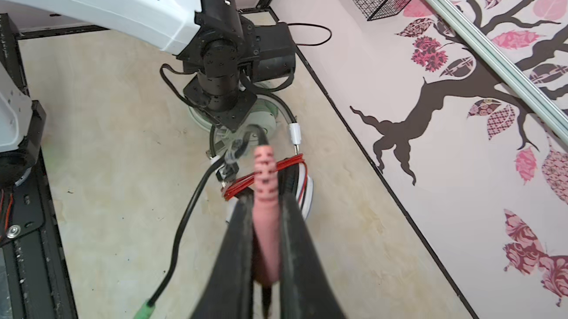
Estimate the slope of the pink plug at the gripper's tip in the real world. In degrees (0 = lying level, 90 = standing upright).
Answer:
23 degrees
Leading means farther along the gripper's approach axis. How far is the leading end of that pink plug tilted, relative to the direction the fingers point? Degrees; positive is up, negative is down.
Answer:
45
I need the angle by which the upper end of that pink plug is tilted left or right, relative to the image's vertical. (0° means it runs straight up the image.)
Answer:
1 degree left
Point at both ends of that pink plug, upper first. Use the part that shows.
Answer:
[265, 145] and [268, 286]
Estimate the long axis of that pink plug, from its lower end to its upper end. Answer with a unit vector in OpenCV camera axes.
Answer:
x=-0.04, y=-1.00, z=-0.04
